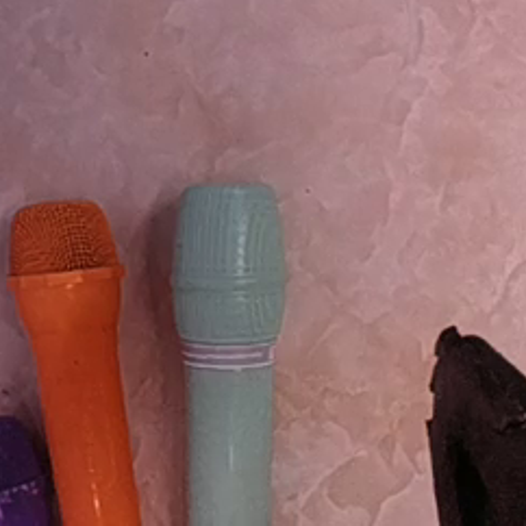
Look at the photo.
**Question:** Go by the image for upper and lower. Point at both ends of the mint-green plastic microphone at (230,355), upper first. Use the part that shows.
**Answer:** (226,185) and (232,525)

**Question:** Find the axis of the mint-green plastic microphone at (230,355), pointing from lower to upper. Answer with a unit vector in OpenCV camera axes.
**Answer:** (-0.03, -0.99, -0.12)

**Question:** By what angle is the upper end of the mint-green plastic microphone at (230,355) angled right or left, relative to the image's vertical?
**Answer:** left by 1°

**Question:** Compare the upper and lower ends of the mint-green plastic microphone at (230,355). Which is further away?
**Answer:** lower

